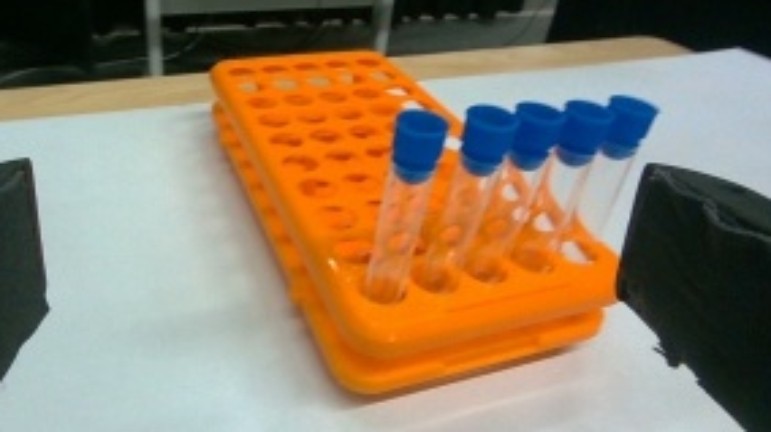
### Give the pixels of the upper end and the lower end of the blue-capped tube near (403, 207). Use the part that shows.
(425, 111) and (380, 303)

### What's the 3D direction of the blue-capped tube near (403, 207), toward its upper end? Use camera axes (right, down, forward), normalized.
[0.16, -0.73, -0.67]

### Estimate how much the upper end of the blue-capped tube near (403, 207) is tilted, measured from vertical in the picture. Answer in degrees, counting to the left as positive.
-13

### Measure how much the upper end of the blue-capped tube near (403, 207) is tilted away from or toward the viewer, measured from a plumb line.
6 degrees toward

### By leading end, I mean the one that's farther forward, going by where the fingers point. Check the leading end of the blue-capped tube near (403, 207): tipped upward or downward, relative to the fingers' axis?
down

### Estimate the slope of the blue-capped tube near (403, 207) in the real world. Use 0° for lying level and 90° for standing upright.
84 degrees

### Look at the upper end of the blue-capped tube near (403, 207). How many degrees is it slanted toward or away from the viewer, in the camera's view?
42 degrees toward

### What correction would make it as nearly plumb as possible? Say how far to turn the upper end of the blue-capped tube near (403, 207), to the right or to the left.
turn it 1 degree left

